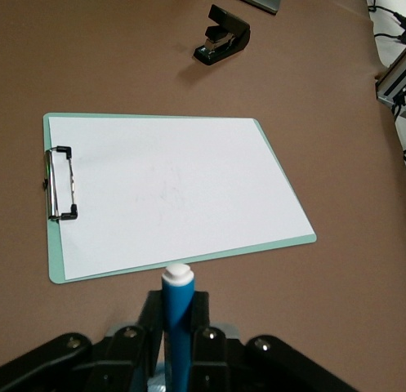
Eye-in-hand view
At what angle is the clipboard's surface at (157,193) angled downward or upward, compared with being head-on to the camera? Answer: Upward by 36 degrees
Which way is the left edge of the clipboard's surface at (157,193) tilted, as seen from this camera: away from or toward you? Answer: Toward me
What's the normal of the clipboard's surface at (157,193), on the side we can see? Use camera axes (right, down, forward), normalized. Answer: (0.30, -0.57, -0.77)
